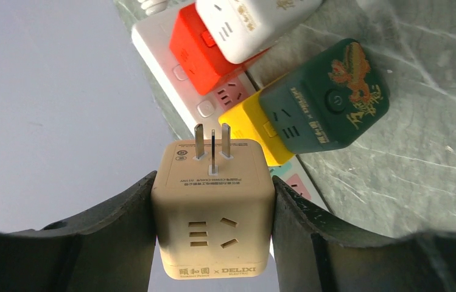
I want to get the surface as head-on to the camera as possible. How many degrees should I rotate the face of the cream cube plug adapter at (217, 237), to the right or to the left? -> 0 deg.
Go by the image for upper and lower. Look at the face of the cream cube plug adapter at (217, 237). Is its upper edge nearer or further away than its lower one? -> Nearer.
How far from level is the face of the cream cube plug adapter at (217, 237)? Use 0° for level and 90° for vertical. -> 54 deg.
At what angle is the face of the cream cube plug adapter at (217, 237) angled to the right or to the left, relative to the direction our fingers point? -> 2 deg right.
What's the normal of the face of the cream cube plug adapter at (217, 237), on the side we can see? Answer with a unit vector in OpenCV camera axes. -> [0.03, 0.45, -0.89]
